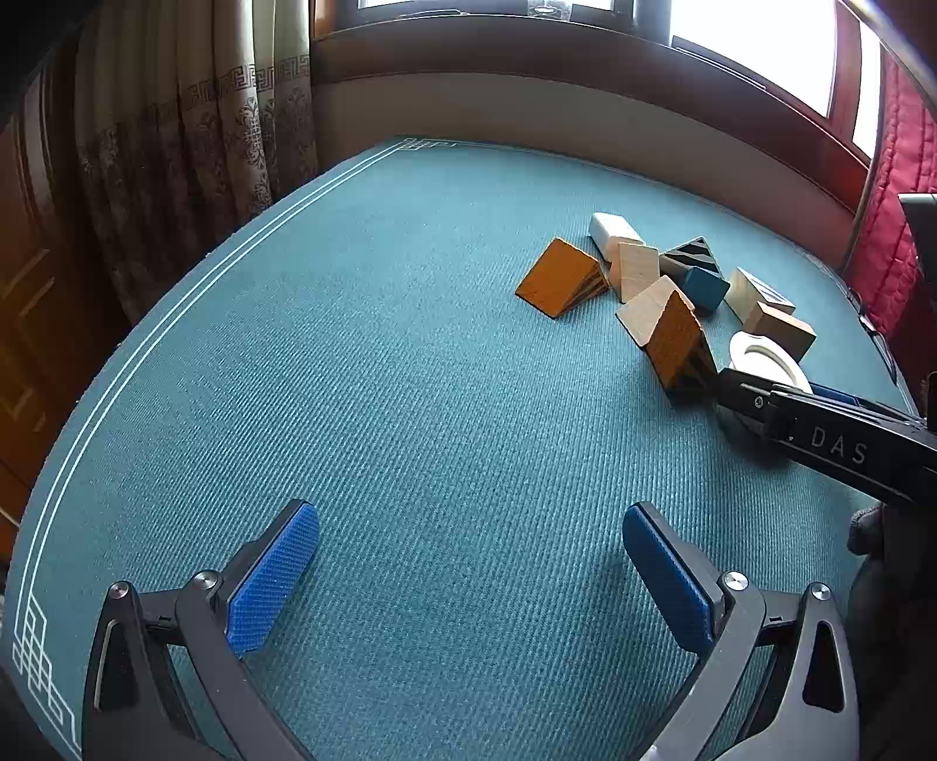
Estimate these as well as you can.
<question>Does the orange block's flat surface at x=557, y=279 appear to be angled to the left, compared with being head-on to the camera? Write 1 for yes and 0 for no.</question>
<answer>1</answer>
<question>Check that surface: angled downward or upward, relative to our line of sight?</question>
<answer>Up.</answer>
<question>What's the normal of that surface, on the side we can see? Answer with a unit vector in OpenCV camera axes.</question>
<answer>[-0.48, -0.11, -0.87]</answer>
